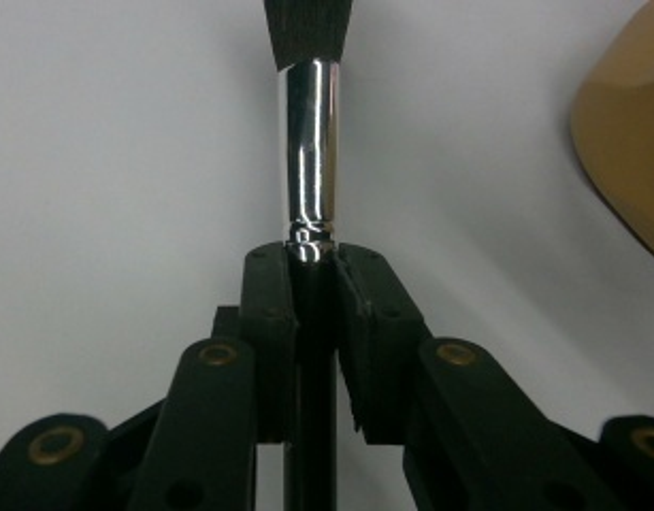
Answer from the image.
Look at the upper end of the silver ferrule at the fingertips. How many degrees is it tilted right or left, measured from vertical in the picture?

1 deg left

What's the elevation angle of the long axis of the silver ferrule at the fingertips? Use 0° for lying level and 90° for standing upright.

6 deg

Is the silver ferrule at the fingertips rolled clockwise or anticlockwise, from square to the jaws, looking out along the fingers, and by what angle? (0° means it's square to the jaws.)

1 deg anticlockwise

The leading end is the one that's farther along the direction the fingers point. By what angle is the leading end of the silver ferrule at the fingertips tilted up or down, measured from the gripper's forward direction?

73 deg up

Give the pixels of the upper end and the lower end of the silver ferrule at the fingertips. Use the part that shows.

(308, 61) and (311, 260)

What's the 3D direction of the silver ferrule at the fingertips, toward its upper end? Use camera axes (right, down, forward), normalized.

x=-0.02, y=-1.00, z=-0.02

